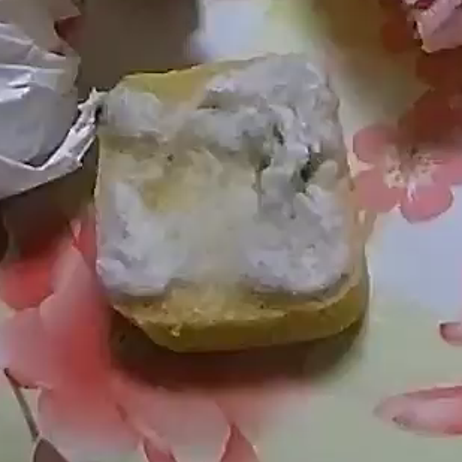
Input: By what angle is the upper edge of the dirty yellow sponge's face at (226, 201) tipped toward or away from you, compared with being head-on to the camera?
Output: away from me by 19 degrees
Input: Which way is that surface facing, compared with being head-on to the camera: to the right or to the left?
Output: to the left
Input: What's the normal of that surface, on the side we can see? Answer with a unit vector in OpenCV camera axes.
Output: [-0.20, -0.29, -0.94]
